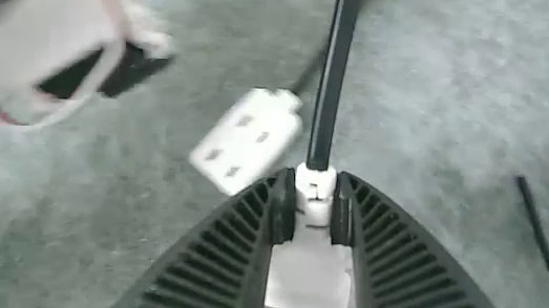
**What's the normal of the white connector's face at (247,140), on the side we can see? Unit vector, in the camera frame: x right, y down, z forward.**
(-0.12, -0.12, -0.98)

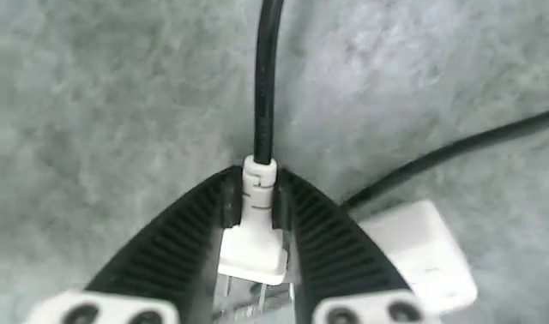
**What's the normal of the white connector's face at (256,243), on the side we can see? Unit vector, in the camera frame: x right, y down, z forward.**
(-0.02, 0.45, -0.89)

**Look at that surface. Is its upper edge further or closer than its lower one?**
Closer

